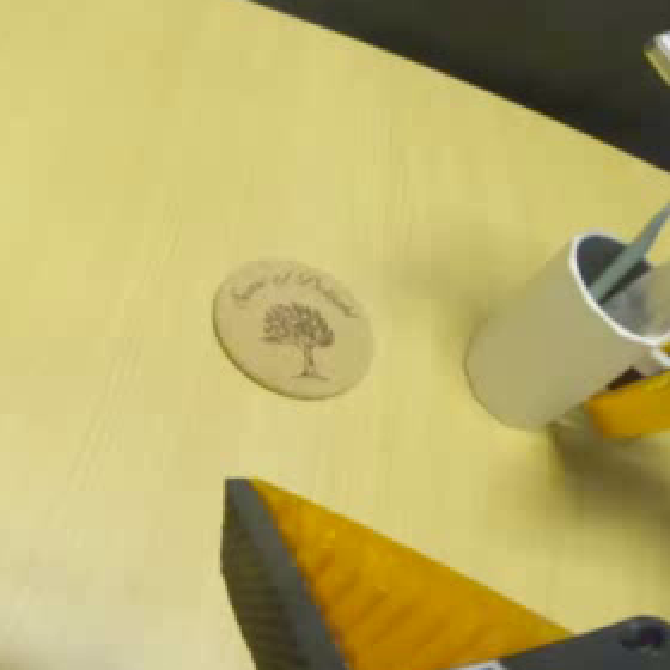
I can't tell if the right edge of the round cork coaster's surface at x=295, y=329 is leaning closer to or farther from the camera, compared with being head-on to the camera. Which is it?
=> farther from the camera
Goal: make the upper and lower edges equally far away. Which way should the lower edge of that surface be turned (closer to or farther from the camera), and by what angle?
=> turn it farther from the camera by 34°
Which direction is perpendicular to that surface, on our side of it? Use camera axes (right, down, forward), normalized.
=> [0.46, -0.50, -0.74]
